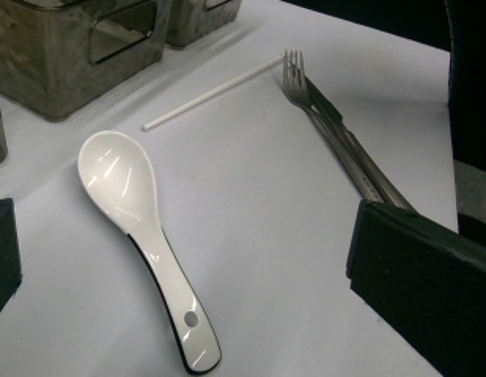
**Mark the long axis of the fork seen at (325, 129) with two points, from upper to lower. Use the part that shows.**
(276, 58) and (377, 204)

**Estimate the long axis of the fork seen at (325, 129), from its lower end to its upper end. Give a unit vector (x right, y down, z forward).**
x=-0.25, y=-0.73, z=0.63

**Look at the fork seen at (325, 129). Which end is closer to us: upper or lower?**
the lower end

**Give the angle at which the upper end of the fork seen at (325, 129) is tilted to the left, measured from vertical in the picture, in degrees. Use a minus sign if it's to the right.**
35

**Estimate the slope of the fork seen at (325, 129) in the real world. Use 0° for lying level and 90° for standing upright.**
0 degrees

